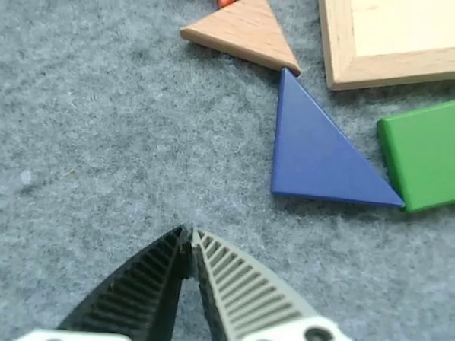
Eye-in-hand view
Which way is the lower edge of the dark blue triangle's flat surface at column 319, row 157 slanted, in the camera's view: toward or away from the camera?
toward the camera
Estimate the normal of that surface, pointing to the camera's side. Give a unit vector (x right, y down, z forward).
[-0.02, -0.12, -0.99]
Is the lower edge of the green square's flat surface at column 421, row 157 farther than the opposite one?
no
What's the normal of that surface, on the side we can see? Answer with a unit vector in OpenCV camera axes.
[-0.08, -0.10, -0.99]
